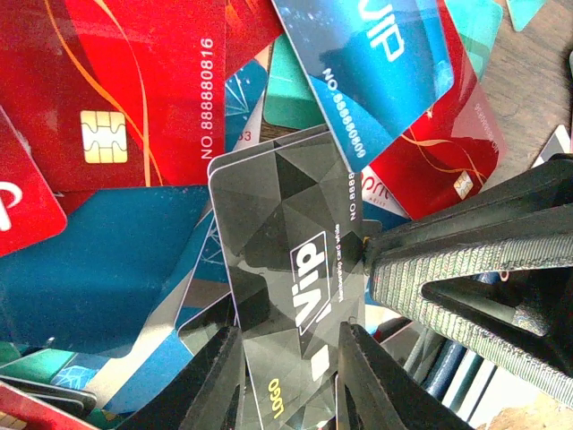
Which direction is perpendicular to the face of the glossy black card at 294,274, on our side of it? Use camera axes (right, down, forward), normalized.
[0.56, 0.29, -0.78]
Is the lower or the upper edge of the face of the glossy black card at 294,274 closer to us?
Upper.
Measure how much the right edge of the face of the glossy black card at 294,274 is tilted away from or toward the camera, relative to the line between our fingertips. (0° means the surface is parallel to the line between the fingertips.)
Away by 35 degrees.
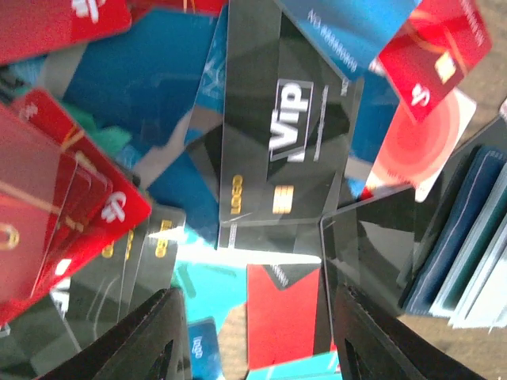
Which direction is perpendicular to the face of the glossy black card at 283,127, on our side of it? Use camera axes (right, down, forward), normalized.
[0.28, 0.30, -0.91]
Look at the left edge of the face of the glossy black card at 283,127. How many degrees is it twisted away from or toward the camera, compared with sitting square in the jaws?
Toward by 17 degrees.
